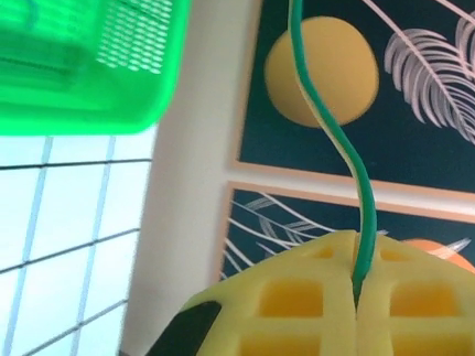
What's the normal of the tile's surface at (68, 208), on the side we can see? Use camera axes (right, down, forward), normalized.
x=0.92, y=0.16, z=-0.35
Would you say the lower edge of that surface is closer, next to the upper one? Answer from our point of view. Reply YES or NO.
NO
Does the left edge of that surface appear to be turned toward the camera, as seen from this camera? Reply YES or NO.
YES
